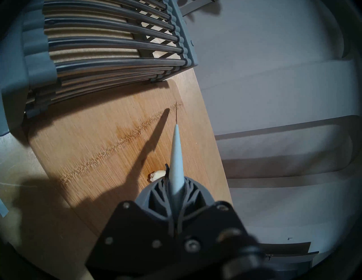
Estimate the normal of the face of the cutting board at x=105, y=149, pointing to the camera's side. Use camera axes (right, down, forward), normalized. x=0.84, y=-0.11, z=-0.53
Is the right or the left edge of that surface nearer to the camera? the left edge
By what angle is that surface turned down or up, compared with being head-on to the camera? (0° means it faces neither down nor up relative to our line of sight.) 4° up
